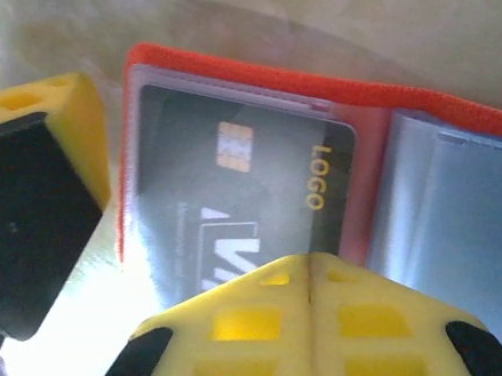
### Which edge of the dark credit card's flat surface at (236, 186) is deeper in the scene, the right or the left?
left

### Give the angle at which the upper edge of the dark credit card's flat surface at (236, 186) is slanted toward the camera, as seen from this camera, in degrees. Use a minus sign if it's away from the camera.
22

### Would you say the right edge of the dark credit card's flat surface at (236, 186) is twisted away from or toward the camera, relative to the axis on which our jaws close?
toward

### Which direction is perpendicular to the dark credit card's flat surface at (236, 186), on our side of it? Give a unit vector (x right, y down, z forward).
x=-0.44, y=0.33, z=-0.83

